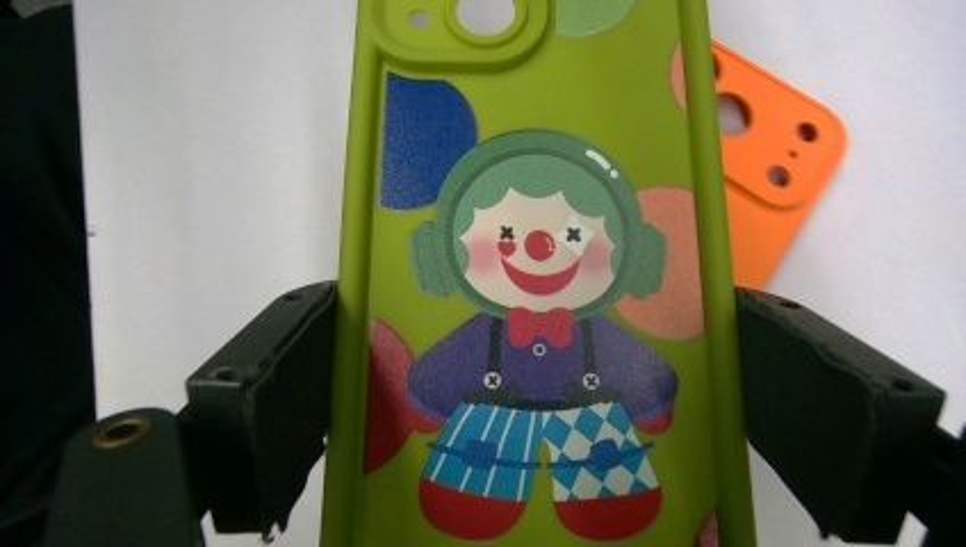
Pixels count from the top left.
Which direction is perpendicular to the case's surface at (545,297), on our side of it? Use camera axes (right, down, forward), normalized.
x=0.00, y=-0.21, z=-0.98
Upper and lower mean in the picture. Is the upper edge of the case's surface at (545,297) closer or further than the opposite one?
further
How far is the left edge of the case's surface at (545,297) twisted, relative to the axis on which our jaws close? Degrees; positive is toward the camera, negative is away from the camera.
-1
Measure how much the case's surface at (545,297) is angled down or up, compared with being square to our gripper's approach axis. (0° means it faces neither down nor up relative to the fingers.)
up by 30 degrees
